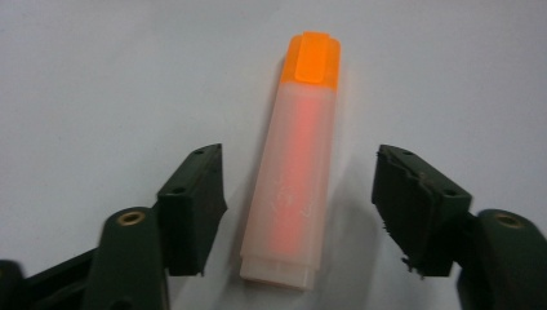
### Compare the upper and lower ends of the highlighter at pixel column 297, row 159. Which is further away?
the upper end

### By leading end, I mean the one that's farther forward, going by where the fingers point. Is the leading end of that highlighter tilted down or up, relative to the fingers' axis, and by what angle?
up by 44°

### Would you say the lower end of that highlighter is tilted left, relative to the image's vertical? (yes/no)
yes

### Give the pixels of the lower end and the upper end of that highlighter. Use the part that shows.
column 277, row 285 and column 317, row 32

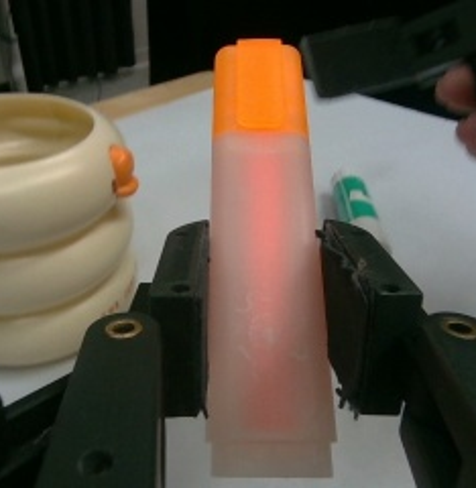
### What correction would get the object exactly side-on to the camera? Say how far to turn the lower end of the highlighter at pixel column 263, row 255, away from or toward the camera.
turn it away from the camera by 21°

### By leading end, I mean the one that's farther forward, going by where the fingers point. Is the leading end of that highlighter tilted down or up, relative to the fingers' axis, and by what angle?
up by 54°

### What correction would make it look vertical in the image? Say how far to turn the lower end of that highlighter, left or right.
turn it left by 3°

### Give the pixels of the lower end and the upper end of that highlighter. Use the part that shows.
column 274, row 476 and column 251, row 39

